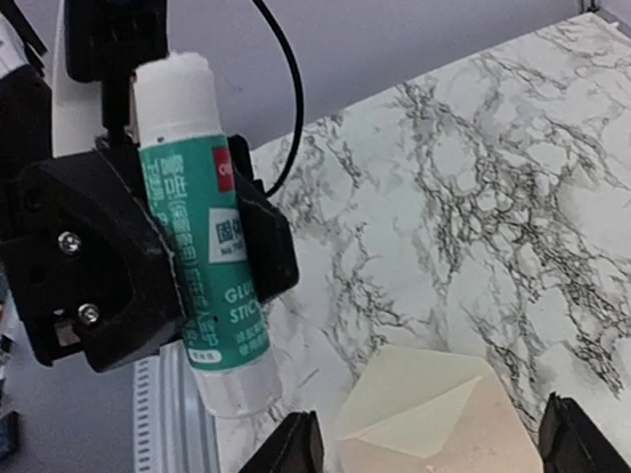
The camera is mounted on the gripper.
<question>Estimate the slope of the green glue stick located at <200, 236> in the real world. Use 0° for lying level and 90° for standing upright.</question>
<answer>50 degrees</answer>
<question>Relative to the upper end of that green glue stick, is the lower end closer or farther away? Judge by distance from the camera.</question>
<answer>Farther away</answer>
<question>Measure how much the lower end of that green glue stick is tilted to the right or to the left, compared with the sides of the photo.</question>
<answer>14 degrees right</answer>
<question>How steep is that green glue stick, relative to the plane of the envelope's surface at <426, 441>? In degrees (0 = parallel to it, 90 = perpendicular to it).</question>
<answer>50 degrees</answer>
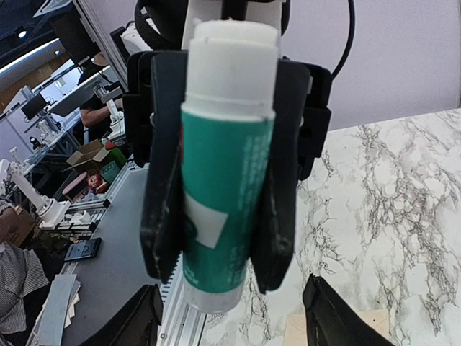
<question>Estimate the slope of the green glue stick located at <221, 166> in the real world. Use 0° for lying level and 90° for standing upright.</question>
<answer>61 degrees</answer>
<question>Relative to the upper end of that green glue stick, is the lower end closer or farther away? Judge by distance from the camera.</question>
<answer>Farther away</answer>
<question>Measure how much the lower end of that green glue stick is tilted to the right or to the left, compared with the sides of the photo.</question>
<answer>3 degrees left</answer>
